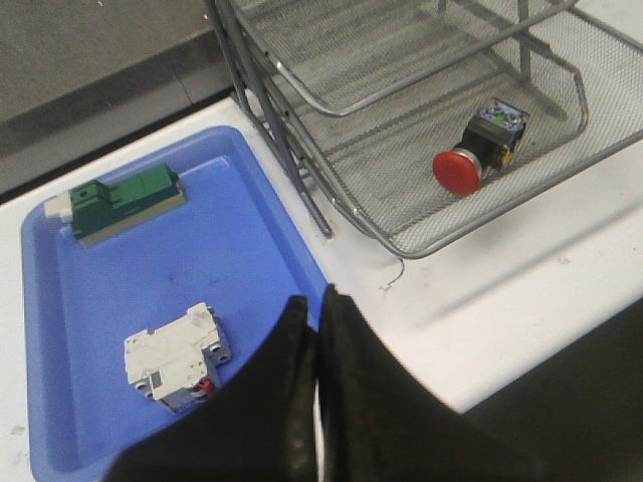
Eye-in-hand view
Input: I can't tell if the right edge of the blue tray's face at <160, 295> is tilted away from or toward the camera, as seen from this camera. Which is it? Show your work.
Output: Normal (right, down, forward): [-0.19, -0.59, -0.79]
Result: Toward.
